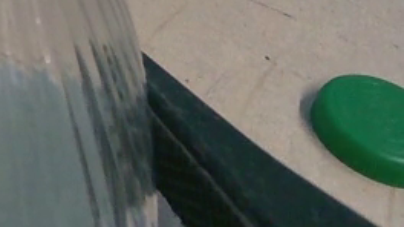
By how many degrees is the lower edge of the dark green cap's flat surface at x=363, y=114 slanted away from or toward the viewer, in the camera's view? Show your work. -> Normal (right, down, forward): [0.16, -0.59, -0.79]
Result: Toward the viewer by 40 degrees.
